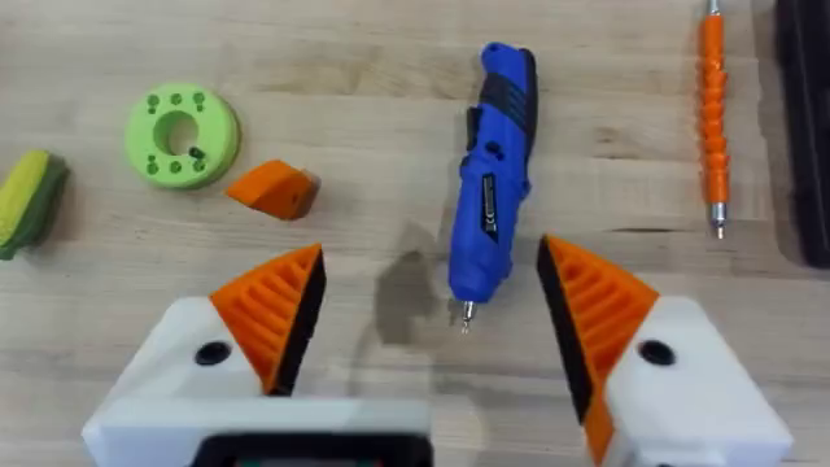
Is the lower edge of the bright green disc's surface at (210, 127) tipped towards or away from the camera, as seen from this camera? Towards
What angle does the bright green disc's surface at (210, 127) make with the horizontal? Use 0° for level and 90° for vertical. 0 degrees
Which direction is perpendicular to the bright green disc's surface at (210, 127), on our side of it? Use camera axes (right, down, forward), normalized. x=-0.04, y=-0.09, z=-1.00
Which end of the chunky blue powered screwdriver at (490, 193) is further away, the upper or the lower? Upper
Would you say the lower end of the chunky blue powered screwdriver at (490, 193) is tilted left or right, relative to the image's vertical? Left
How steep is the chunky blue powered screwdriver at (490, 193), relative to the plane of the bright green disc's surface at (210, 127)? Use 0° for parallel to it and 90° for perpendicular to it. 3 degrees
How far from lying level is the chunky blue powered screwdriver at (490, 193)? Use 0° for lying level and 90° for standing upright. 3 degrees
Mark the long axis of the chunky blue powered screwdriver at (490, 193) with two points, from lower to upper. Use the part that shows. (465, 332) and (518, 45)
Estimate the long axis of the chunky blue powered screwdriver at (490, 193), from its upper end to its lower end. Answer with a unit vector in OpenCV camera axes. x=-0.20, y=0.97, z=-0.13
